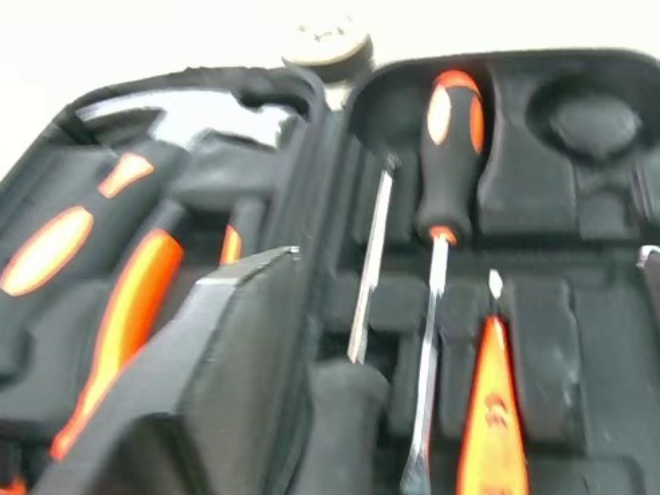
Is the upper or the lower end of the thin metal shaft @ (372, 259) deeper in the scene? Upper.
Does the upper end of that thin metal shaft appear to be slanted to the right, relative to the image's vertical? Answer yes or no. Yes.
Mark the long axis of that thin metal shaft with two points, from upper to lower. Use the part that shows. (391, 157) and (353, 362)
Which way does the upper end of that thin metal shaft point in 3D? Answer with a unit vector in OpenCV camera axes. x=0.19, y=-0.80, z=0.57
